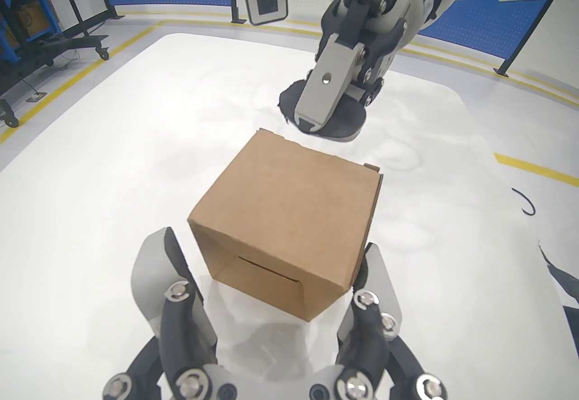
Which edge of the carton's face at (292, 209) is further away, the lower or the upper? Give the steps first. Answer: Normal (right, down, forward): x=0.13, y=-0.67, z=-0.74
Result: the upper edge
